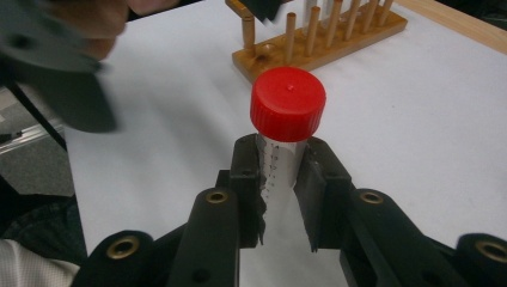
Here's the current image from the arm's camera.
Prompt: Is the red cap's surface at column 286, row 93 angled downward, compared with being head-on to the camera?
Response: No

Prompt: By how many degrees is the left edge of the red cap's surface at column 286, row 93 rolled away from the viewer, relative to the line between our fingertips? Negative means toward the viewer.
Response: 0

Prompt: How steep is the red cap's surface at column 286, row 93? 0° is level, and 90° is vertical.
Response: 4°

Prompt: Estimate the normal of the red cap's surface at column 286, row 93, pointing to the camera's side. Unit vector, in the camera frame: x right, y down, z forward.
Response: x=0.00, y=-0.55, z=-0.83

